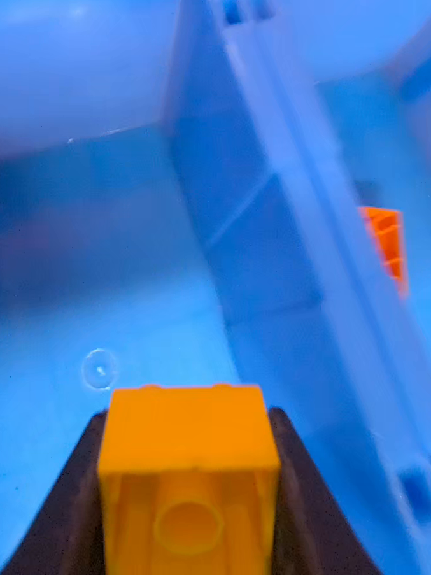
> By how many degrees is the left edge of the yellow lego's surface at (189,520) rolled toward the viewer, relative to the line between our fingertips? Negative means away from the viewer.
3
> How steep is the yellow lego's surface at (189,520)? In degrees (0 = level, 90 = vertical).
16°
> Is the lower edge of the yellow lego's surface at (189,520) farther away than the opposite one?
yes
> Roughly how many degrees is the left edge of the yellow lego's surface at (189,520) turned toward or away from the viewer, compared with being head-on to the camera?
5° toward
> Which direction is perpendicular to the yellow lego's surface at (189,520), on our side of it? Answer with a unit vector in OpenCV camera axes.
(0.14, 0.14, -0.98)
